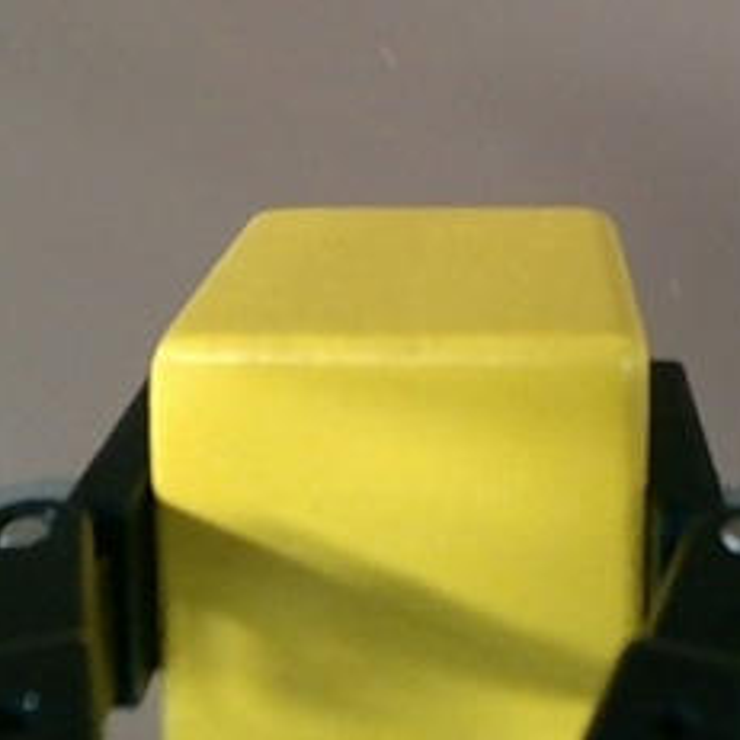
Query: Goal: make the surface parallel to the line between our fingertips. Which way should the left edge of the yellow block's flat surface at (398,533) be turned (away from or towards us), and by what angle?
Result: 0°
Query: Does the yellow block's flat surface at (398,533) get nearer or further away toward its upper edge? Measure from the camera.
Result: nearer
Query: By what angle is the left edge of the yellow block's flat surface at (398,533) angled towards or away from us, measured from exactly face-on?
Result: away by 5°
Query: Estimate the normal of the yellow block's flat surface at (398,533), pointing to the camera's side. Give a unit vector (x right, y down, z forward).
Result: [-0.10, 0.35, -0.93]
